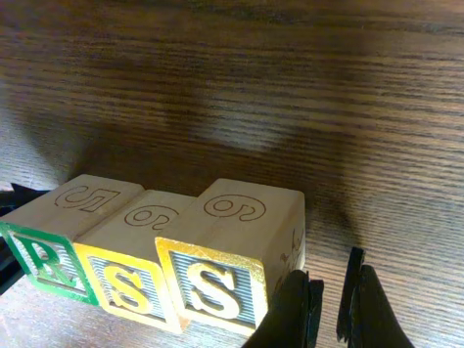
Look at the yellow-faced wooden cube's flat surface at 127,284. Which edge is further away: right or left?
Left
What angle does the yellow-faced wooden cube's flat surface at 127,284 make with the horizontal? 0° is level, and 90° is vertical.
2°
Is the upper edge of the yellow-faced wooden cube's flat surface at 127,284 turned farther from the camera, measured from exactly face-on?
No
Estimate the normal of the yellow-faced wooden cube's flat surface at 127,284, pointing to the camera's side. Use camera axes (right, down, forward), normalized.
[-0.46, 0.47, -0.75]
